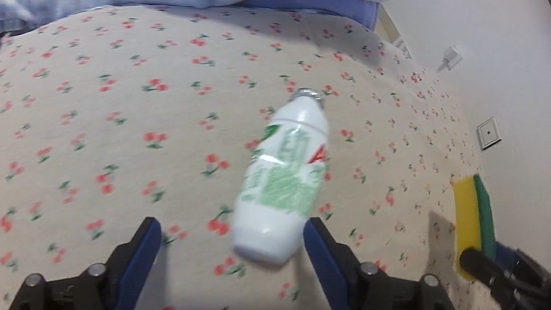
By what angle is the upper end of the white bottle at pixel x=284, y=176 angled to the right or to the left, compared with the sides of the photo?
17 deg right.

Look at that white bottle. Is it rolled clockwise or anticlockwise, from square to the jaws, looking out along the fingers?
Clockwise.

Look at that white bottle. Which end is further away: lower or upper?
Upper.

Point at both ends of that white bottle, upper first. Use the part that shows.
x=309, y=88 and x=255, y=262

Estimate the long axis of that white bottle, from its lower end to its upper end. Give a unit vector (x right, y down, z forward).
(0.28, -0.82, 0.51)

